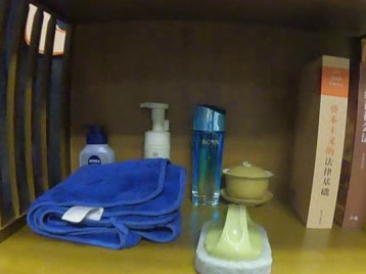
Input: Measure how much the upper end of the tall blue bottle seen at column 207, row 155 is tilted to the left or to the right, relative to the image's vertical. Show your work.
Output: Ends: upper column 209, row 104; lower column 204, row 205
Result: 3° right.
